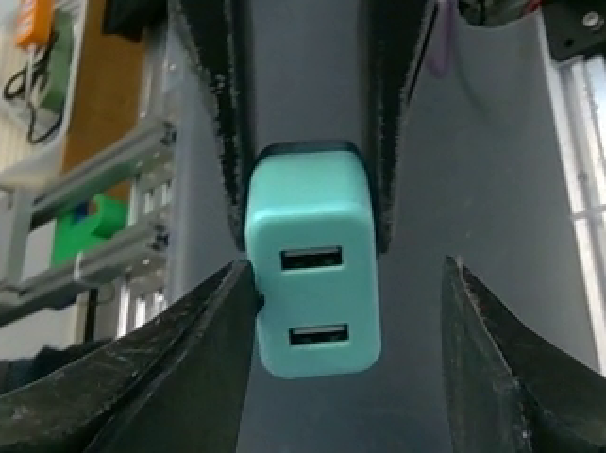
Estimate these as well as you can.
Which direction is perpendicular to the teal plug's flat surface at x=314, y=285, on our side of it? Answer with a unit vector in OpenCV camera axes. (-0.01, 0.40, -0.91)
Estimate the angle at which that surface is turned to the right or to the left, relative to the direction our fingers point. to the right by 6 degrees
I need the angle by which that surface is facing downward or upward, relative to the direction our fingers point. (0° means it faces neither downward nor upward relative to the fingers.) upward by 30 degrees
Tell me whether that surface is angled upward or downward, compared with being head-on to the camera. downward
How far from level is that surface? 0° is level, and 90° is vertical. 60 degrees
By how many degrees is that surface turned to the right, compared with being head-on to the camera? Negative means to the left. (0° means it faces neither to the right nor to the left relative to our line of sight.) 1
